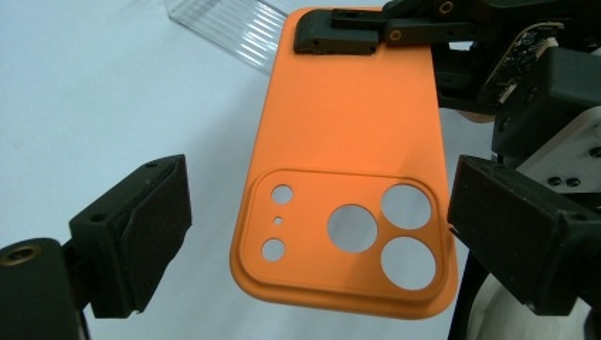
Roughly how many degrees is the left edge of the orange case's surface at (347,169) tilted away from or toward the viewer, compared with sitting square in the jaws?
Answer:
1 degree away
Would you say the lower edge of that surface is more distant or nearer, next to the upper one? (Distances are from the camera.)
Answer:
nearer
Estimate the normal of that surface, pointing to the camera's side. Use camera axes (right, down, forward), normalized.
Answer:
[-0.02, -0.48, -0.88]
